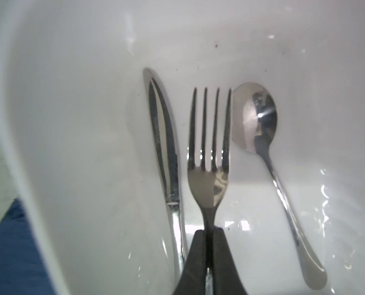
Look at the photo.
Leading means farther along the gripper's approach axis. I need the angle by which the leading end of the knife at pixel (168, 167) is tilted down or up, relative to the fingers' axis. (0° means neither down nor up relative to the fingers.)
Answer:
up by 73°
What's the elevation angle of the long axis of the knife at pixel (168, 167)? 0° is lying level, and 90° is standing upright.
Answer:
0°
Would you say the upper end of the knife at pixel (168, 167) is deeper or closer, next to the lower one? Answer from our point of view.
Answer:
closer
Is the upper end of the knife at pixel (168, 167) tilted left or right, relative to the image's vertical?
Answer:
left
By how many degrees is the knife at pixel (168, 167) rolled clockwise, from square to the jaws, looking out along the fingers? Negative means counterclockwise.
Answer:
-6
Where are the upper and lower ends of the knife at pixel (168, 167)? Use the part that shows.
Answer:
(154, 68) and (184, 278)
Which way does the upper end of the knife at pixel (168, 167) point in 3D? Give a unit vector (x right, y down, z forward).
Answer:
(-0.13, -0.97, -0.18)
